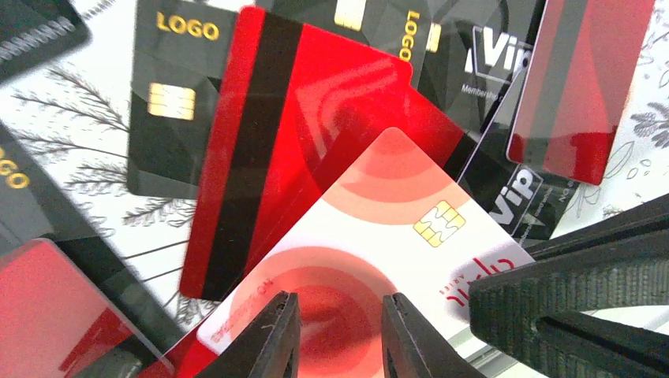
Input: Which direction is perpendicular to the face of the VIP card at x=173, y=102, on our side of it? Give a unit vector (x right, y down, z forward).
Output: x=0.27, y=0.15, z=-0.95
